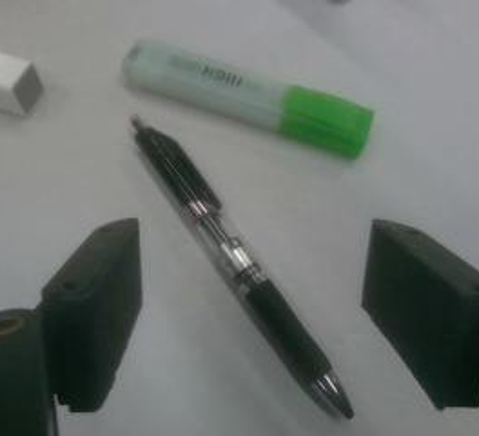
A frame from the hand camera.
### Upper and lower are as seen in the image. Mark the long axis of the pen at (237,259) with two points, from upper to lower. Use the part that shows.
(138,113) and (345,420)

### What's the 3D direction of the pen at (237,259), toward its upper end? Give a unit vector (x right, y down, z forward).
x=-0.55, y=-0.78, z=0.30

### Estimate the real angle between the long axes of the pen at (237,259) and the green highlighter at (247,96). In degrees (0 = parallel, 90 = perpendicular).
36°

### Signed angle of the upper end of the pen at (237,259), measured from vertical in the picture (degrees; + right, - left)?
-34

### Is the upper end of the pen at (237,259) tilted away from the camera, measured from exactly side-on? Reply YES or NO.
YES

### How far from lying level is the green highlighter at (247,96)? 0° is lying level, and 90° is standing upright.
0°

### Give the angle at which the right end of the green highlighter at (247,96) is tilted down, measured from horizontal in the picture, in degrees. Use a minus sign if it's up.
18

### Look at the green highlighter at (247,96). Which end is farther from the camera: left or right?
left

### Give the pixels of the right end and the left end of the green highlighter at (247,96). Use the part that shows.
(368,135) and (125,57)

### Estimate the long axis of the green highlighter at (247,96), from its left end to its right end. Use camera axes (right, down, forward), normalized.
x=0.94, y=0.34, z=-0.08

